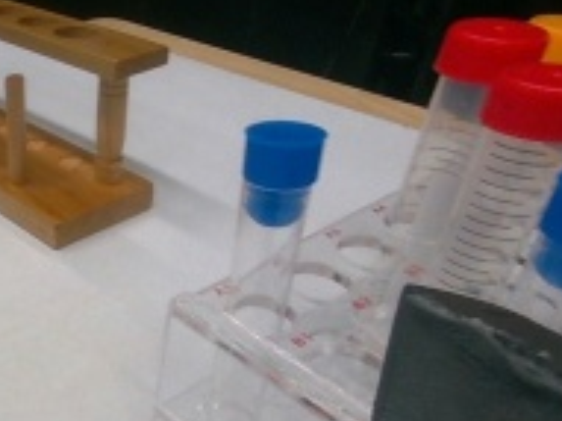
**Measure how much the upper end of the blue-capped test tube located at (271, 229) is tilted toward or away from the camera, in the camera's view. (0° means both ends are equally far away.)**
Toward the camera by 37 deg.

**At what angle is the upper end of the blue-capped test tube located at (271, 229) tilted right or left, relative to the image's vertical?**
Right by 9 deg.

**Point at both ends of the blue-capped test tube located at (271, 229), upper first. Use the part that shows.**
(289, 121) and (254, 333)

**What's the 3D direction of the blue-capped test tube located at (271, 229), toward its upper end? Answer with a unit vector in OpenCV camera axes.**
(0.12, -0.81, -0.57)

